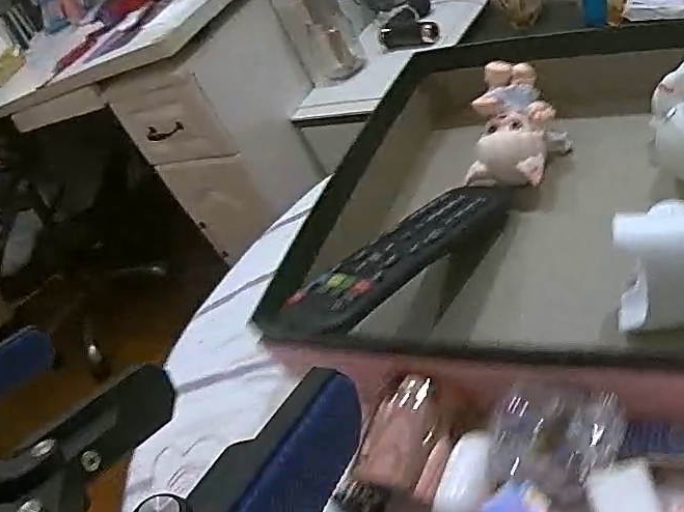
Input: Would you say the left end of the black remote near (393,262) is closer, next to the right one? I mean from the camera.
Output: Yes.
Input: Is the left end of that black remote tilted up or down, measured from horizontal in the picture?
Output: Down.
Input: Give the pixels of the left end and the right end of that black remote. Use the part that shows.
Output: (281,338) and (507,187)
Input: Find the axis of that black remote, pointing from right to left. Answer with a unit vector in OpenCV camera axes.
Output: (-0.72, 0.44, -0.53)
